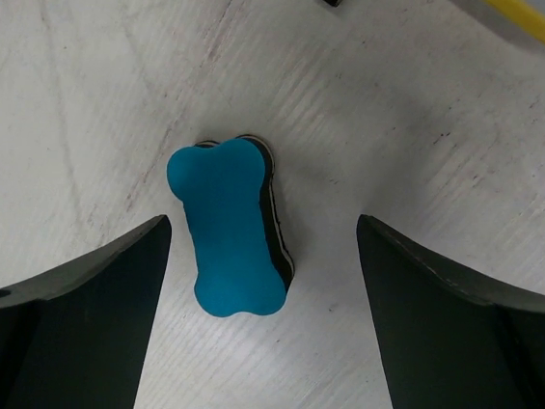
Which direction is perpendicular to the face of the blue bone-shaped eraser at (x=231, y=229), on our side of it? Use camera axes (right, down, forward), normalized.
(-0.19, 0.26, -0.95)
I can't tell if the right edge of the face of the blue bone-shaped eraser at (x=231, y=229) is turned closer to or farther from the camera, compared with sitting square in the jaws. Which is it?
Closer
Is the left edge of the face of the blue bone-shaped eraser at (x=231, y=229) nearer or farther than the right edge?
Farther
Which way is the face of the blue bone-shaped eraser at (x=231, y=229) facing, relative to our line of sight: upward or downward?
Down
